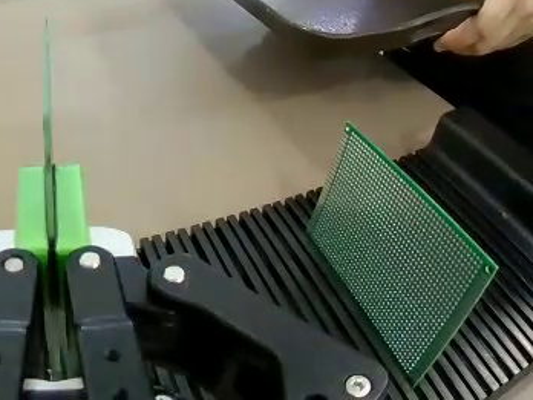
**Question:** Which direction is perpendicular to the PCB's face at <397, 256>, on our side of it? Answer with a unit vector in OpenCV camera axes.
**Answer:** (-0.85, 0.08, -0.52)

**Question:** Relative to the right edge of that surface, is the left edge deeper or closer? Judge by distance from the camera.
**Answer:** Deeper.

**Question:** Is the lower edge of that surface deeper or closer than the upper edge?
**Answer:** Deeper.

